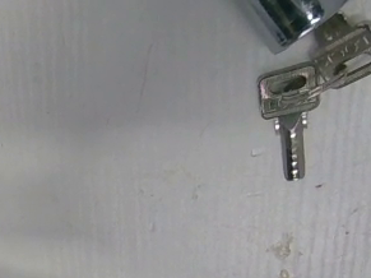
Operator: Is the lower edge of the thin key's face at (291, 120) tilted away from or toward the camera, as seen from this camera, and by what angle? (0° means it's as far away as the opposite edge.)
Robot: 13° away.
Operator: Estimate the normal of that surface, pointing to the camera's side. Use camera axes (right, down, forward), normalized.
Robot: [-0.16, 0.25, -0.95]
